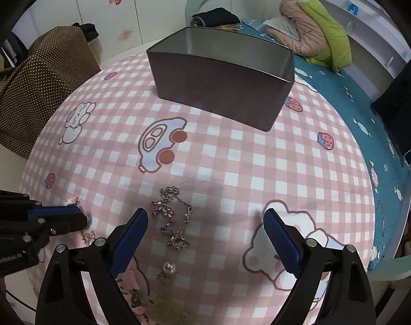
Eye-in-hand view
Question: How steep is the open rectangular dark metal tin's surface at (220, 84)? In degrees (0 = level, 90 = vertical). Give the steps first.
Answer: Normal (right, down, forward): [-0.40, 0.83, -0.39]
Up: [0.00, -0.42, -0.91]
Result: 90 degrees

